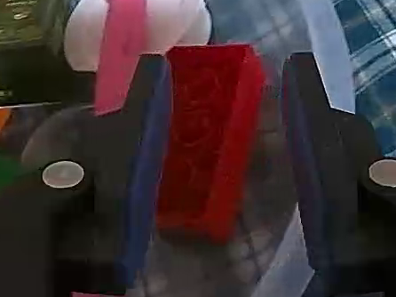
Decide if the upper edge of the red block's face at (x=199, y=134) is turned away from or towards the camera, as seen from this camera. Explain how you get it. Normal (right, down, forward): (-0.42, -0.41, -0.81)
Result: away
